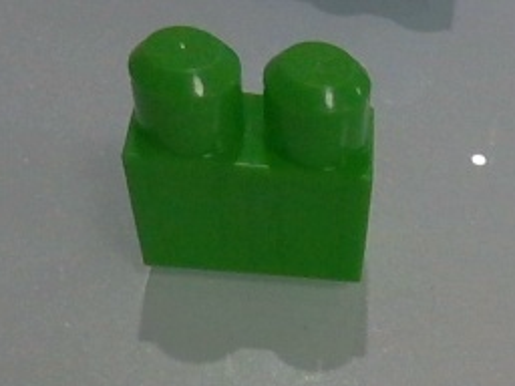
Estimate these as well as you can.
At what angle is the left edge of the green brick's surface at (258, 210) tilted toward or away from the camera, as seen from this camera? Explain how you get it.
Normal (right, down, forward): x=-0.11, y=0.66, z=-0.75
Result: Away from the camera by 9 degrees
